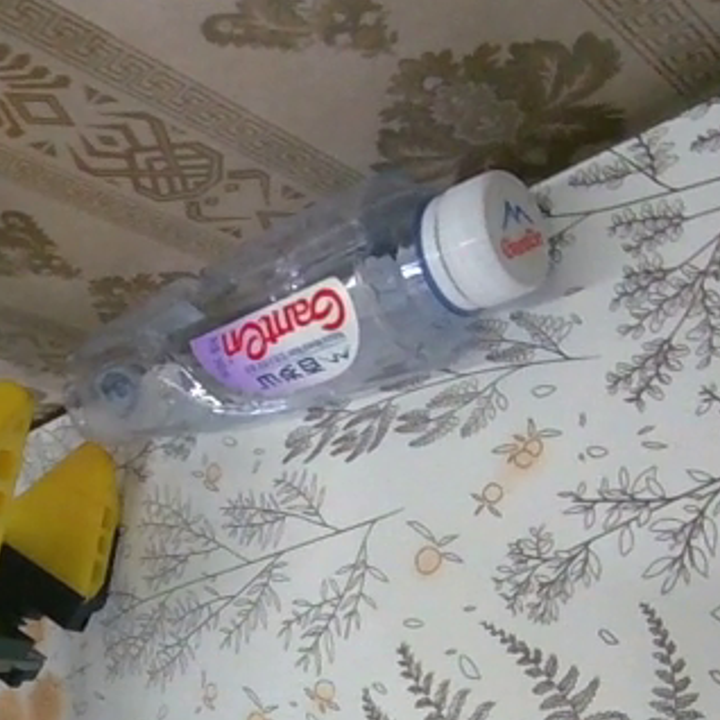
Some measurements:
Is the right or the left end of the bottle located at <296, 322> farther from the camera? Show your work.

Ends: right <546, 225>; left <69, 410>
Axis, left to right (right, down, forward): [0.75, -0.23, -0.62]
Result: Left

